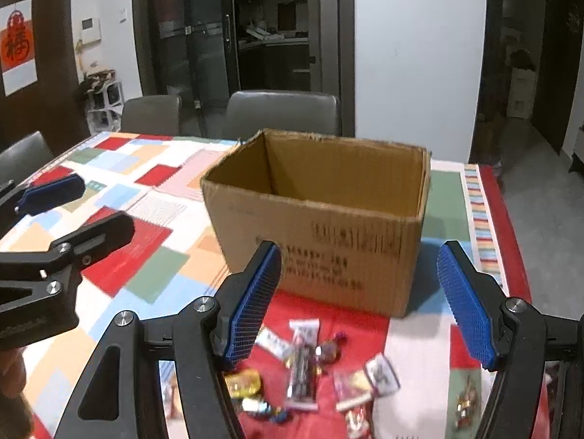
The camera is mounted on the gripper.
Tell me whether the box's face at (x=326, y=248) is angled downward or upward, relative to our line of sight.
Down.
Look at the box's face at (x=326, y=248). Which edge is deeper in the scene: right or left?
Left.
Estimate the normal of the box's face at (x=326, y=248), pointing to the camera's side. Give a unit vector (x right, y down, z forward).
x=-0.43, y=0.61, z=-0.66
